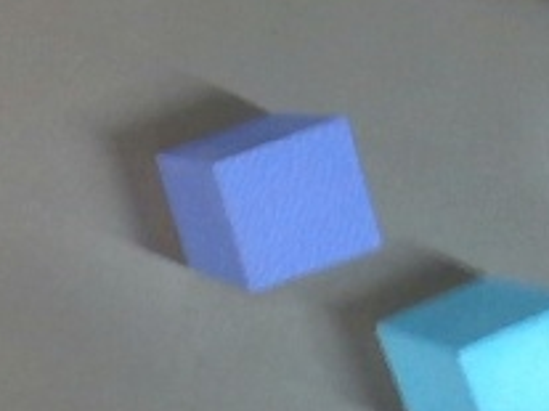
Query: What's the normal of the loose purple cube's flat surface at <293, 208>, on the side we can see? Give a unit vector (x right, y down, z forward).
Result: [0.46, 0.12, -0.88]
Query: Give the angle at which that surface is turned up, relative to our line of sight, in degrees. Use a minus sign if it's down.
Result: -8
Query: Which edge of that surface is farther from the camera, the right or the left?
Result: The right edge
